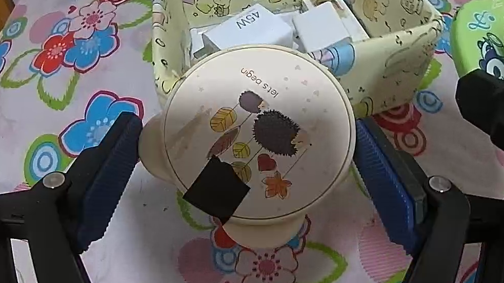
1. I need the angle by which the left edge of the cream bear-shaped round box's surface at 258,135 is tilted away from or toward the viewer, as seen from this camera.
2 degrees toward
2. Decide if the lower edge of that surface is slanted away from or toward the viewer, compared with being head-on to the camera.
Toward
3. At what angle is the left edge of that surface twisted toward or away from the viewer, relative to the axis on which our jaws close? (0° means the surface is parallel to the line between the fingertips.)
1 degree away
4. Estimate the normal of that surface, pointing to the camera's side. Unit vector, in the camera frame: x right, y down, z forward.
[0.01, -0.29, -0.96]
